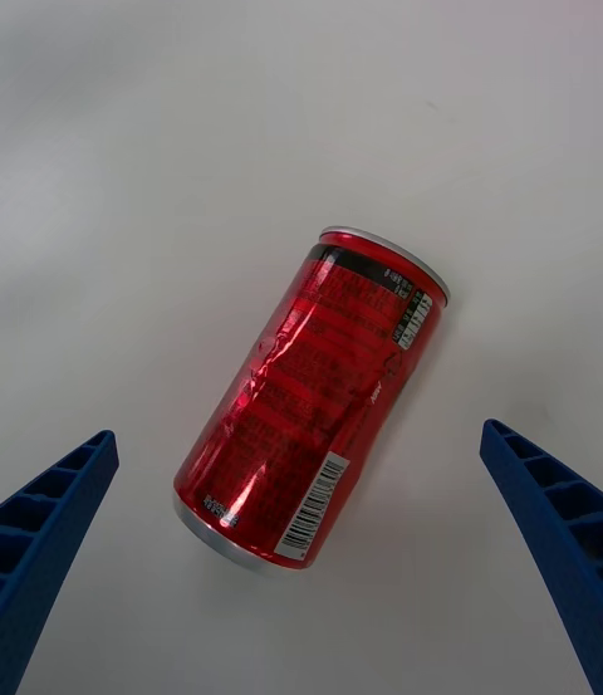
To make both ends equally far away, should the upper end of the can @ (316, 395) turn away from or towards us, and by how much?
turn it 2 degrees towards us
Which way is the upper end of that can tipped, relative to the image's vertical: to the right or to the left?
right
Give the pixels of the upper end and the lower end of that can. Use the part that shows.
(396, 245) and (228, 558)
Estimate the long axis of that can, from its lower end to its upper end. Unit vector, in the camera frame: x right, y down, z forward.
(0.48, -0.87, 0.09)
